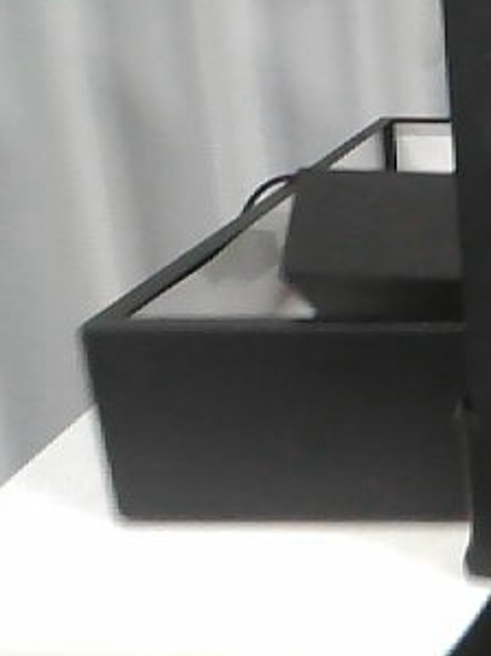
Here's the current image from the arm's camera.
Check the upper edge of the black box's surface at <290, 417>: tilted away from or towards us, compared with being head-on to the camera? towards us
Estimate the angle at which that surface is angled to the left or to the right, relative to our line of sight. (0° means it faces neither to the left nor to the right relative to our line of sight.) 19 degrees to the left
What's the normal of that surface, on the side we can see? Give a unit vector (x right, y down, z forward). (-0.34, 0.34, -0.88)
